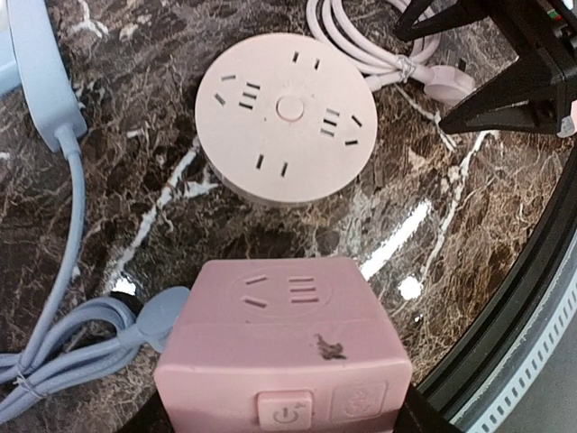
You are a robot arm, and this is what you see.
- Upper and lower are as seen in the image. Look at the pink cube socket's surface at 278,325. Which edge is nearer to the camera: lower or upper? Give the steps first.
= Normal (right, down, forward): (0.00, -0.96, -0.30)
Result: Lower
